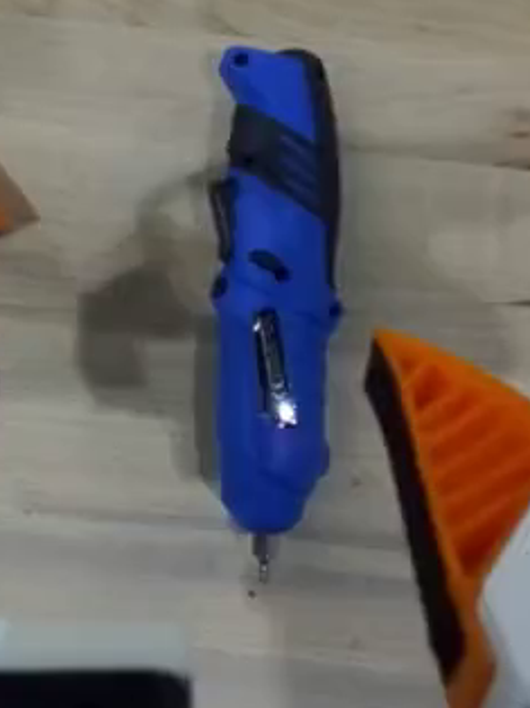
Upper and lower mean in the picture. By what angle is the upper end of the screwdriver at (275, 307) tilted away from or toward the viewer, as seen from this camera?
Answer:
toward the viewer by 3°
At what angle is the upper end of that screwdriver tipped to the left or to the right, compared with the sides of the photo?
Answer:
to the right by 4°
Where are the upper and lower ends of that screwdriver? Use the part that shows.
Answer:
(292, 46) and (259, 569)
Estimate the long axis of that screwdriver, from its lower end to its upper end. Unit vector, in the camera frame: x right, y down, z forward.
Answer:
(0.07, -0.99, -0.11)
